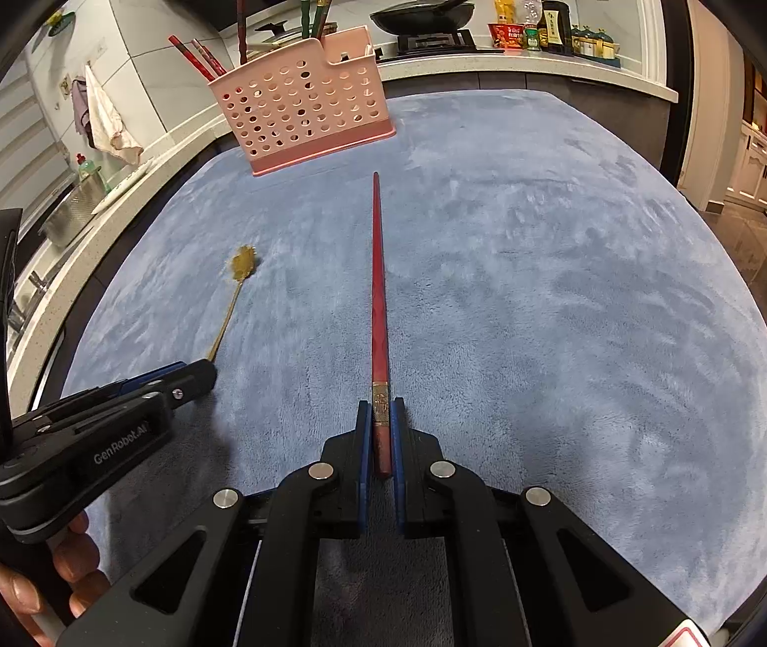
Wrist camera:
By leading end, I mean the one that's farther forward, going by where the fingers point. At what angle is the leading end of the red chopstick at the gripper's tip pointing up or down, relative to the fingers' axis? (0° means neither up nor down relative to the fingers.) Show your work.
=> Ends: upper (x=375, y=172); lower (x=382, y=478)
Axis, lower to upper (right, down, forward): (-0.03, -0.79, 0.61)
Fingers: (-0.01, -0.22, 0.98)
Result: 40° up
